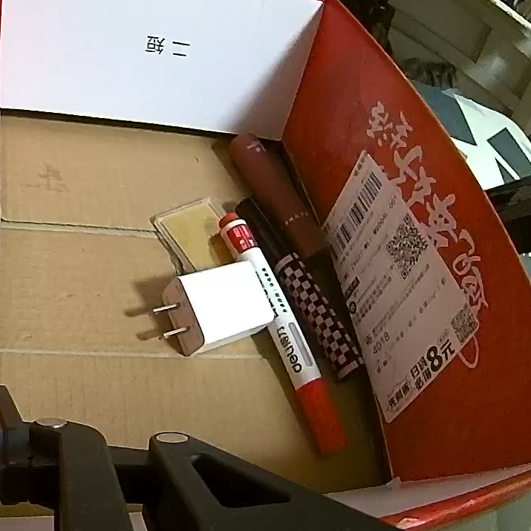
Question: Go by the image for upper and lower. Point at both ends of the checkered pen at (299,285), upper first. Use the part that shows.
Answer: (241,201) and (351,373)

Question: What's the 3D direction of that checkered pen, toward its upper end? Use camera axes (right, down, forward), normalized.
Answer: x=-0.54, y=-0.77, z=0.35

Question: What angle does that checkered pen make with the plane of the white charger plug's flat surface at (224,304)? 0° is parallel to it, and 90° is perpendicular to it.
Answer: 10°

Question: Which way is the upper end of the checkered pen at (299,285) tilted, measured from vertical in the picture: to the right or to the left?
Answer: Left

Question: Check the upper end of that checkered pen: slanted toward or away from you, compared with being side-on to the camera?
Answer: Away

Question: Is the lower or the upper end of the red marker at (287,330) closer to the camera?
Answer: Lower

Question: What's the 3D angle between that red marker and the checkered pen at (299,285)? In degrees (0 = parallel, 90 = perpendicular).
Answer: 7°

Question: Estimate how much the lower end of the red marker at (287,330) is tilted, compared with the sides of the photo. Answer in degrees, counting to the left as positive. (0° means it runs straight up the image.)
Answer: -23

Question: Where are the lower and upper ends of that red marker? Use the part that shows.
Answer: (334,452) and (230,212)

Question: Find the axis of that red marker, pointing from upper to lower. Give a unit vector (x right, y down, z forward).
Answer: x=0.43, y=0.83, z=-0.36

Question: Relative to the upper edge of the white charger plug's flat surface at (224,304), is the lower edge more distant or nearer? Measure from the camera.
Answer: Nearer

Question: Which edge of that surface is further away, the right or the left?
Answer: Right

